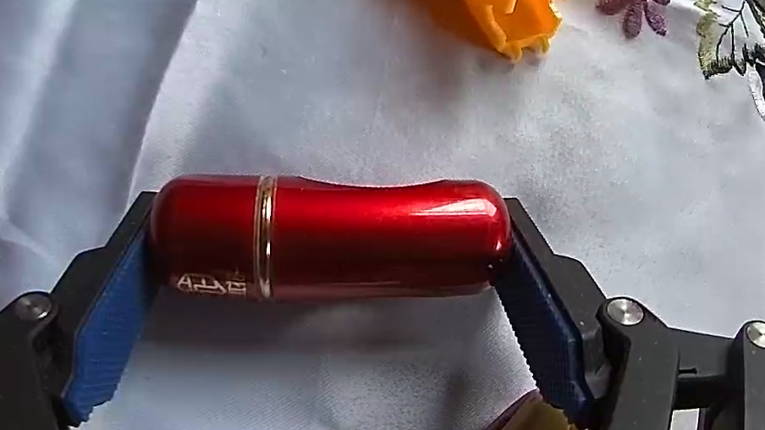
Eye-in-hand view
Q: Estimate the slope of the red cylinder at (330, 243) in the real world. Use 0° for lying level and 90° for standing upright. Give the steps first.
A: Ends: right (510, 235); left (149, 236)
Axis, left to right (right, down, forward): [0.99, -0.02, 0.12]
Up: [0.12, -0.22, -0.97]
Result: 1 degree
